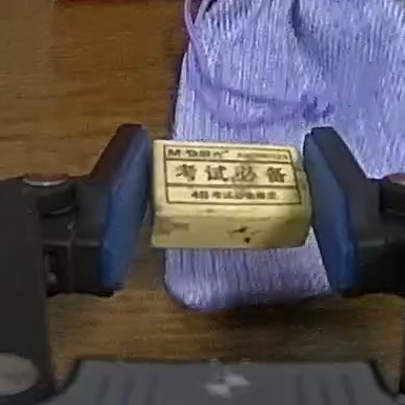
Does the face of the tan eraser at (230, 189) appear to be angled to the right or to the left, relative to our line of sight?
right
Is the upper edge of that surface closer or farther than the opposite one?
farther
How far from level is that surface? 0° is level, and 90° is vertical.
5 degrees
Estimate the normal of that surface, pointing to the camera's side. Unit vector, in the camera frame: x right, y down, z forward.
[0.10, -0.62, -0.78]
